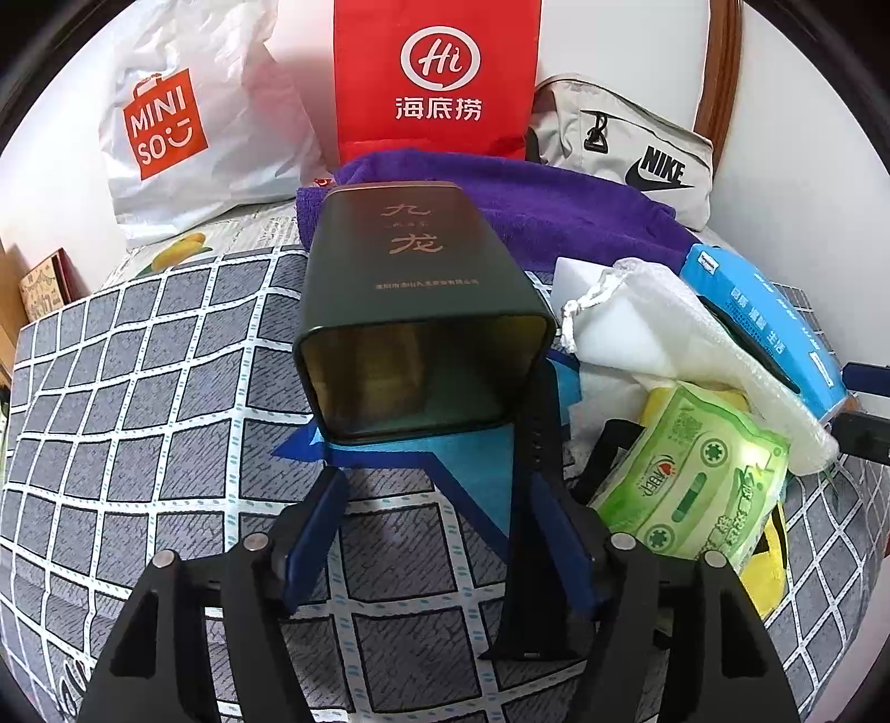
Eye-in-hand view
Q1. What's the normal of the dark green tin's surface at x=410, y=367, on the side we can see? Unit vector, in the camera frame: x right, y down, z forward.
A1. (0.19, 0.75, -0.64)

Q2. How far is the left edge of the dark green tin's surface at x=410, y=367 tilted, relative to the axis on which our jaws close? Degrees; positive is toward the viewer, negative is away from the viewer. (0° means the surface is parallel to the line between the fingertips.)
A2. 10

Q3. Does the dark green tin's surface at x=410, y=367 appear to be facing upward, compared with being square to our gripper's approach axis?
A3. no

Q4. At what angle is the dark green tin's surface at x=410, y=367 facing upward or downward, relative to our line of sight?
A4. down by 50 degrees

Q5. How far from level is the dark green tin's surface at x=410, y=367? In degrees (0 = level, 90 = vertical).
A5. 86 degrees

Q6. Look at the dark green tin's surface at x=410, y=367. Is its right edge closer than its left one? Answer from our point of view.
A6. no

